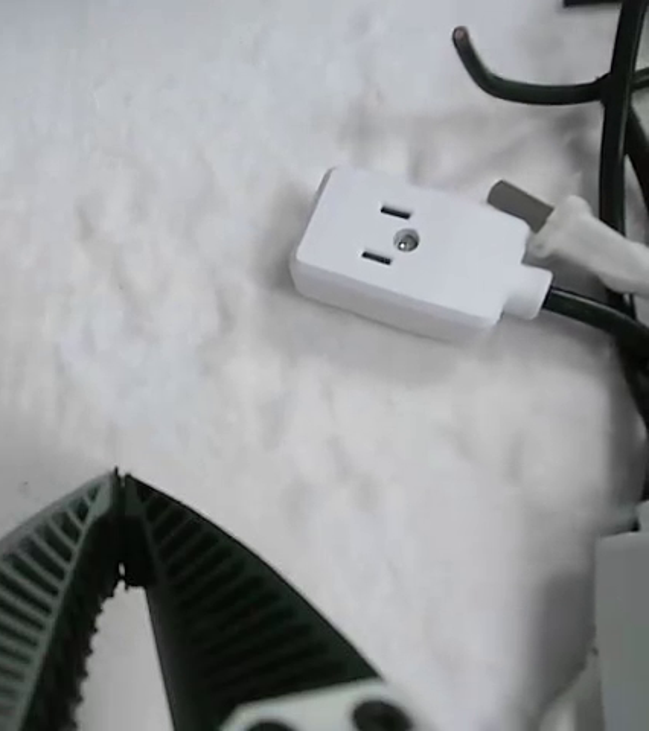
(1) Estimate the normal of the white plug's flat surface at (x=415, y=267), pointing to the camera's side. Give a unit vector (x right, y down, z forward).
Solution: x=-0.02, y=-0.28, z=-0.96
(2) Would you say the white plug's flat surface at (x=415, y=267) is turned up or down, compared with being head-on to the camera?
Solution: Up
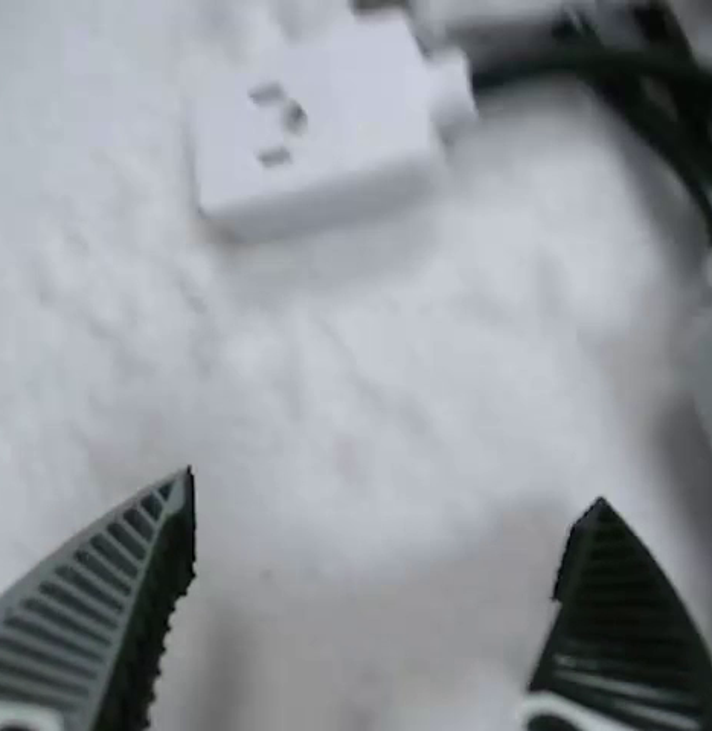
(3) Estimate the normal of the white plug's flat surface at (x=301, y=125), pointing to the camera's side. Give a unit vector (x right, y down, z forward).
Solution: x=-0.34, y=-0.04, z=-0.94
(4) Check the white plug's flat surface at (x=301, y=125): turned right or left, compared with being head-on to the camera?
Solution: Left
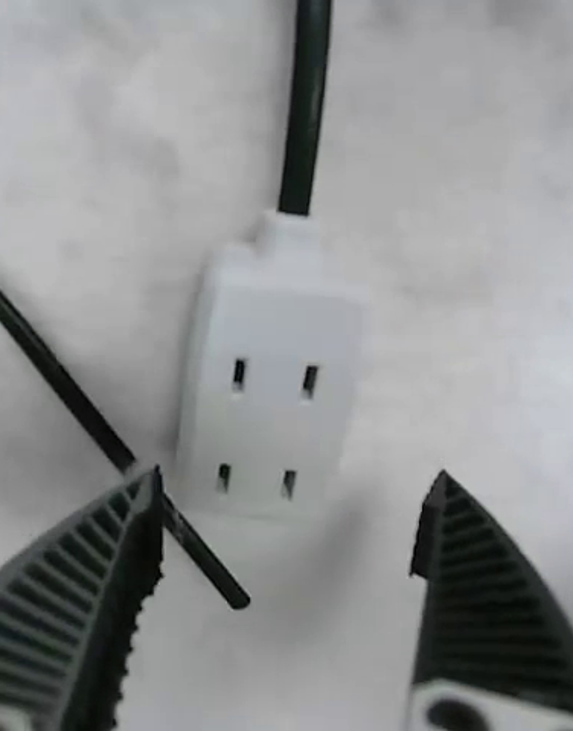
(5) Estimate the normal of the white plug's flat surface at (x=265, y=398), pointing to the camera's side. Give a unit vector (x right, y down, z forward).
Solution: x=0.14, y=0.46, z=-0.88
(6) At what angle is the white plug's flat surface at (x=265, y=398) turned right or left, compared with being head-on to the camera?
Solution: Right by 8°
